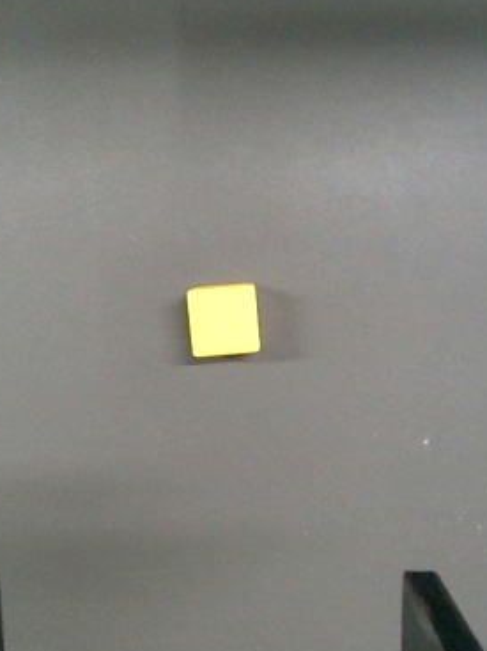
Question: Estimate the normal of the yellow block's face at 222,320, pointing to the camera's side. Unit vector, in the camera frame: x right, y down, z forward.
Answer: (0.08, 0.09, -0.99)

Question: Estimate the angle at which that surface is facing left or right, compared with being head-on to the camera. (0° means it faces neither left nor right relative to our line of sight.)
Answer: Right by 3°.

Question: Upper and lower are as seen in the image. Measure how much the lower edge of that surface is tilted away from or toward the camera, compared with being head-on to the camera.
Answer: Away from the camera by 5°.

